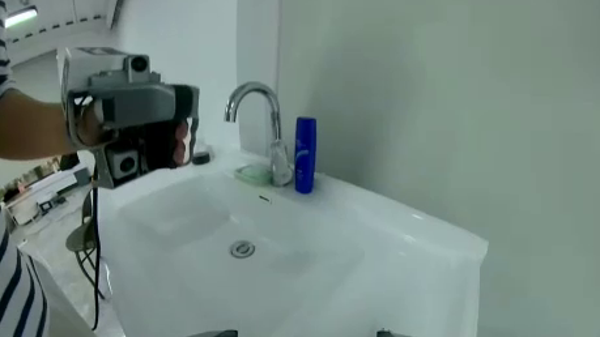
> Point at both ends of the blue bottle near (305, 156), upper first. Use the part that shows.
(307, 117) and (303, 193)
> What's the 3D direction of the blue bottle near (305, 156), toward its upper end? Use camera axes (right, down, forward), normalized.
x=0.04, y=-0.93, z=-0.36
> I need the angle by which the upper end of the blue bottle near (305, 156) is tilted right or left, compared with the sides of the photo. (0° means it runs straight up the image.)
3 degrees right
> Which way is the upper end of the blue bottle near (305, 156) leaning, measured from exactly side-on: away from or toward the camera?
toward the camera
